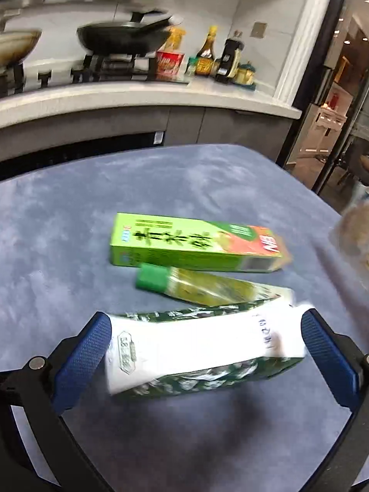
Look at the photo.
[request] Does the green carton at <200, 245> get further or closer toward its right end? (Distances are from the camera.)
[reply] Further.
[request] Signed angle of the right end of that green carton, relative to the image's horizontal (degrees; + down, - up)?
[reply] 6
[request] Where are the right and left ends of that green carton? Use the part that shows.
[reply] <290, 254> and <111, 235>
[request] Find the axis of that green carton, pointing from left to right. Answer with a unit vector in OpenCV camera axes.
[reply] x=0.99, y=0.10, z=0.13
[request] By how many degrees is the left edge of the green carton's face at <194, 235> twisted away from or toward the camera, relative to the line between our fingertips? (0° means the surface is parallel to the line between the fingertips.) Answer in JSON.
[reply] {"direction": "toward", "degrees": 11}
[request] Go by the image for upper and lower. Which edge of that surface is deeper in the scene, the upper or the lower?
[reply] The upper edge.
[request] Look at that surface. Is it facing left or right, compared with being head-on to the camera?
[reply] Right.
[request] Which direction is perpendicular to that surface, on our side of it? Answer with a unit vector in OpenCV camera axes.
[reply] x=0.15, y=-0.65, z=-0.74
